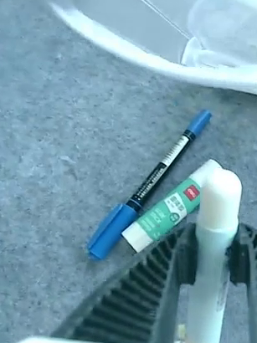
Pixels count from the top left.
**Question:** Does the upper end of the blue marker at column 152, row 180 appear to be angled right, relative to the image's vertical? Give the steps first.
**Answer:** Ends: upper column 209, row 111; lower column 90, row 255
Result: Yes

